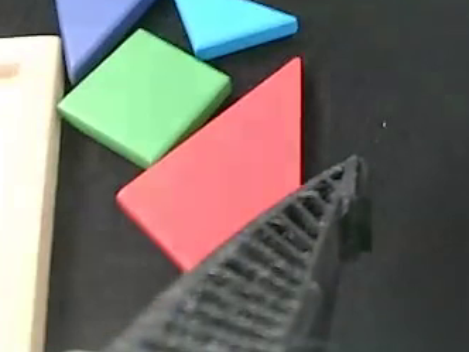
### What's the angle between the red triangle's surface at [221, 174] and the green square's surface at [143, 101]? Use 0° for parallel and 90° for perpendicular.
1 deg

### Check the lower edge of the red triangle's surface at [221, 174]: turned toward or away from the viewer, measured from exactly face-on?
Toward the viewer

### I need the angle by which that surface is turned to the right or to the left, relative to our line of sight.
8 deg to the left

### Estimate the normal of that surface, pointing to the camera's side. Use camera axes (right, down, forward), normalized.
[-0.12, -0.35, -0.93]

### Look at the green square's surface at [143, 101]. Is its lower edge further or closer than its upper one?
Closer

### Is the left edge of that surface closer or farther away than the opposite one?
Farther away

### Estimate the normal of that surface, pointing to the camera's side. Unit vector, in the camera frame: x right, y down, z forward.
[-0.12, -0.33, -0.94]

